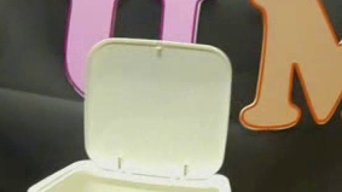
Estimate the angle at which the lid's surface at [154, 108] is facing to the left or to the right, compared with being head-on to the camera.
9 degrees to the left.
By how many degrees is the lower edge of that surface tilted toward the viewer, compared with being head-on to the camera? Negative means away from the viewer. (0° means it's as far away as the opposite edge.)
-15
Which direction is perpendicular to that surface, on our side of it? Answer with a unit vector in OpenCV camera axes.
x=-0.12, y=0.23, z=-0.97
